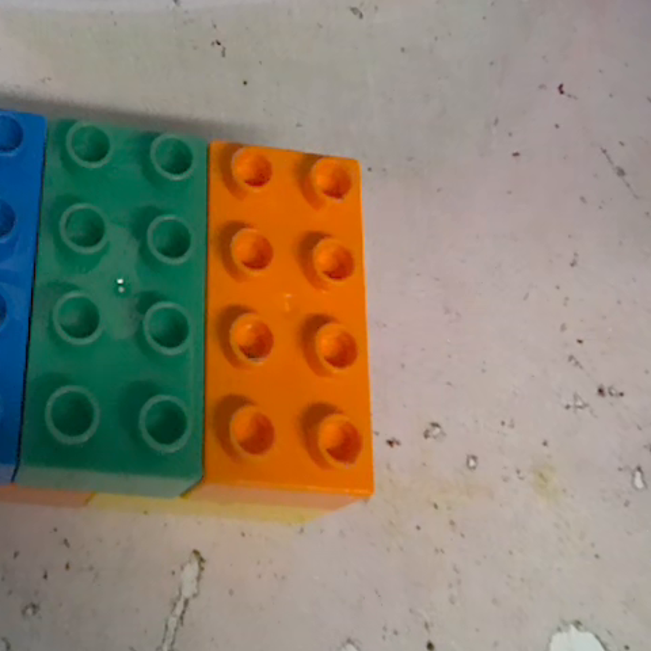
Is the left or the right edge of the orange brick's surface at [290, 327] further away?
Right.
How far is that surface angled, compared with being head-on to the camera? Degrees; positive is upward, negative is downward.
18
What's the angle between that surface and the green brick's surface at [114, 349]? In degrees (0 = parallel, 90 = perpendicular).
2 deg.
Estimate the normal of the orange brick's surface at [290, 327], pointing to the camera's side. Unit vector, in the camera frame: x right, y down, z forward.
[0.31, -0.29, -0.90]
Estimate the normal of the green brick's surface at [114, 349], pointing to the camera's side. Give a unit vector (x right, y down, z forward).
[0.33, -0.31, -0.89]
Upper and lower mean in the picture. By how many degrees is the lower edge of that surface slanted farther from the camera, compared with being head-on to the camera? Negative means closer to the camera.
-17
